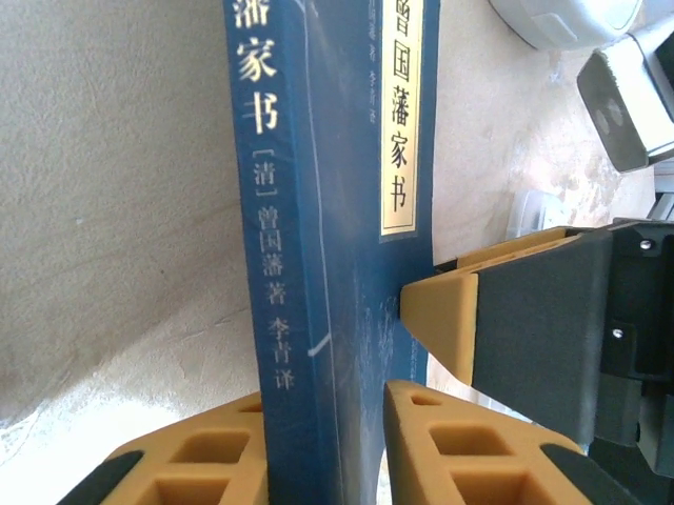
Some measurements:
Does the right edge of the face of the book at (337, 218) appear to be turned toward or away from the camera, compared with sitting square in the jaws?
Away
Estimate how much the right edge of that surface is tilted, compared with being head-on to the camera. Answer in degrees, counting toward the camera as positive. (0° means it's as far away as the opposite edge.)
-69
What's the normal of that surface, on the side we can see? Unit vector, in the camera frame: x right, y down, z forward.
x=0.93, y=0.01, z=-0.36
